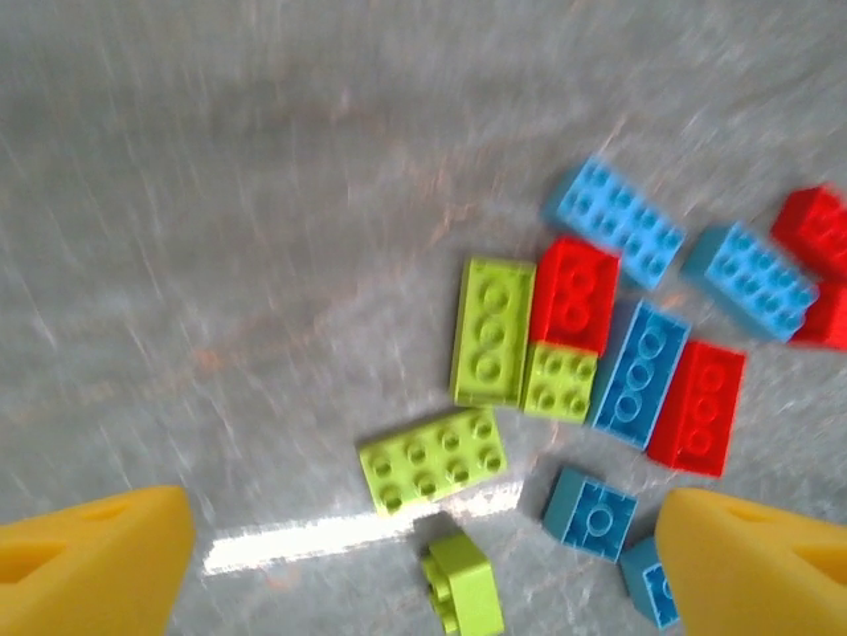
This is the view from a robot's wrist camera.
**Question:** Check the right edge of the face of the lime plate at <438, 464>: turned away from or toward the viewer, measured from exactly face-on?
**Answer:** Away from the viewer

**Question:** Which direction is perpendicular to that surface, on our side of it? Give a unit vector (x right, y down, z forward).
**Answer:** x=0.25, y=-0.02, z=-0.97

